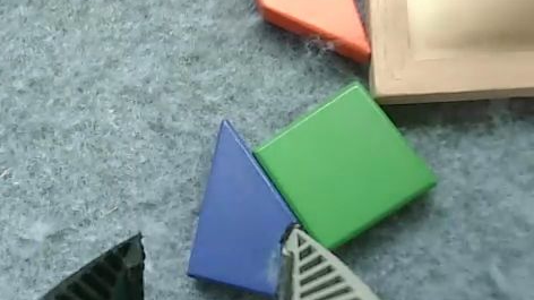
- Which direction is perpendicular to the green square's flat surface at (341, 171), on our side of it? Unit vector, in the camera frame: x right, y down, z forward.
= [-0.04, -0.23, -0.97]
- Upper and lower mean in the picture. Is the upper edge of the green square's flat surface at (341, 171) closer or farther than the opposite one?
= Farther.
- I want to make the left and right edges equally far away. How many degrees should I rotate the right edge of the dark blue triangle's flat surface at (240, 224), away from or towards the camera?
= Turn it 8° away from the camera.
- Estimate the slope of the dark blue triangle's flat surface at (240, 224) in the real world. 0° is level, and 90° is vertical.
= 1°.
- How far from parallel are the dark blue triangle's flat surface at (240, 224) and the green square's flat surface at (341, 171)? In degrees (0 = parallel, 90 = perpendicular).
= 3°.
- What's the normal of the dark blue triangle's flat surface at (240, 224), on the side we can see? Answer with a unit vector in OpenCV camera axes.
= [-0.08, -0.21, -0.97]
